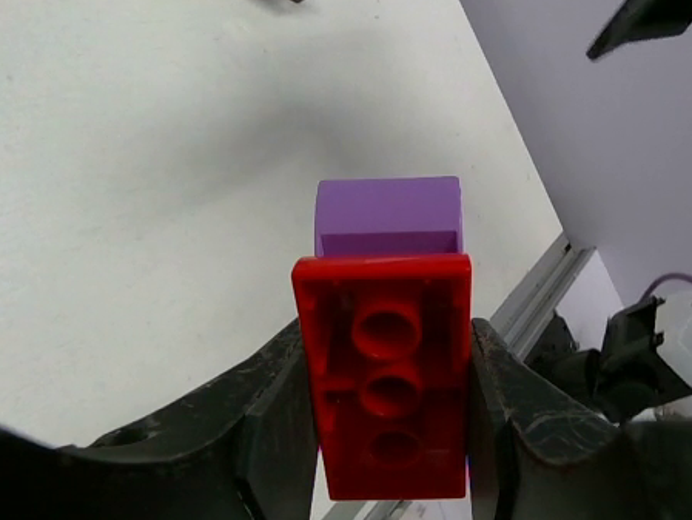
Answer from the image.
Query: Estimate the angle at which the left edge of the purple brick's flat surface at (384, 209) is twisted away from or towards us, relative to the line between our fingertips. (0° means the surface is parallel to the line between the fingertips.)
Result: 0 degrees
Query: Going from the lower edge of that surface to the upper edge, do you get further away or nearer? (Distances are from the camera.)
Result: further away
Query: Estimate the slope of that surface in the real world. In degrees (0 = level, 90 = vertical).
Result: 50 degrees
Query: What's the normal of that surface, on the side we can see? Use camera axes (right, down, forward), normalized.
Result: (-0.11, -0.46, -0.88)
